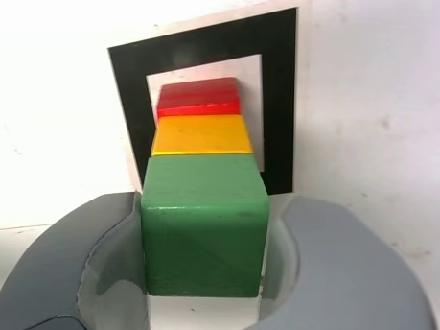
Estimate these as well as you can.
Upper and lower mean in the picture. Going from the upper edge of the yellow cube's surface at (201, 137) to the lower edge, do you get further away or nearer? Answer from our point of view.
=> Nearer
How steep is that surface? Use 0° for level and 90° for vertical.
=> 87°
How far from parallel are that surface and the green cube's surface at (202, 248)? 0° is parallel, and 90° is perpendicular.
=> 84°
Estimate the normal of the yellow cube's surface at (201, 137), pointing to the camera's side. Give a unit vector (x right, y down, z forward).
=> (0.01, -0.91, -0.41)
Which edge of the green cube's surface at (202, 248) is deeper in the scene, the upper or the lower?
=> The lower edge
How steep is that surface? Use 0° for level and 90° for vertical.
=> 10°
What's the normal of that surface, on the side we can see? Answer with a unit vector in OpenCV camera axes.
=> (0.03, 0.31, -0.95)
